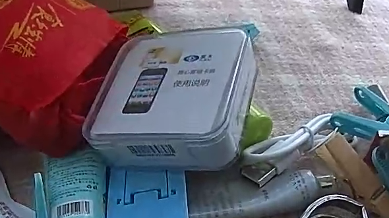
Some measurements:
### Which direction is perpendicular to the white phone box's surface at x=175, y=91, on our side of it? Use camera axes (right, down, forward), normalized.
(-0.29, -0.64, -0.71)

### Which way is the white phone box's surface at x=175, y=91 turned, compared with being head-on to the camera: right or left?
left

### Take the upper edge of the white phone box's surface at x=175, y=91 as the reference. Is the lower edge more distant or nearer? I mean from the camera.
nearer

